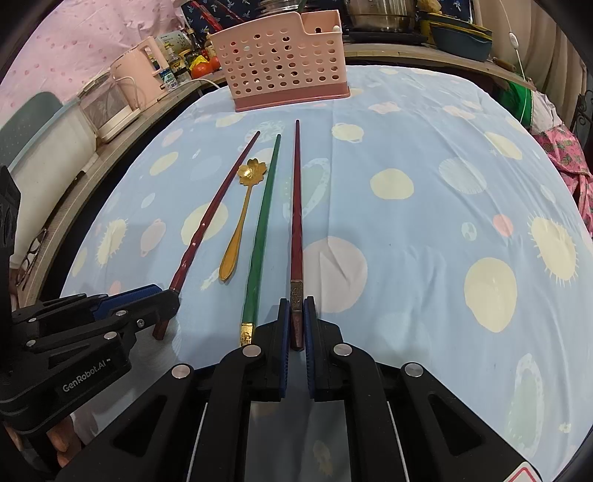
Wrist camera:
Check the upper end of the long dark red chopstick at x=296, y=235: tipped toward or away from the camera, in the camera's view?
Away from the camera

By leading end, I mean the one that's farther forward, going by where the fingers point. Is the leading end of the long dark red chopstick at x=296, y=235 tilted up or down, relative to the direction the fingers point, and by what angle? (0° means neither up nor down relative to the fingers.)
42 deg up

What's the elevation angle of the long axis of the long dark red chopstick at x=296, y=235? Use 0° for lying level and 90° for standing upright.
1 deg

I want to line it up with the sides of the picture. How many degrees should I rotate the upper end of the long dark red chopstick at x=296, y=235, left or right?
0 deg

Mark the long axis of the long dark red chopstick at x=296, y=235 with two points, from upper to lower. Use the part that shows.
x=297, y=119 and x=296, y=350

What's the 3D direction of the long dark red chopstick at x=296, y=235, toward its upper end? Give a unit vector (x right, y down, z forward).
(0.00, -0.82, 0.58)

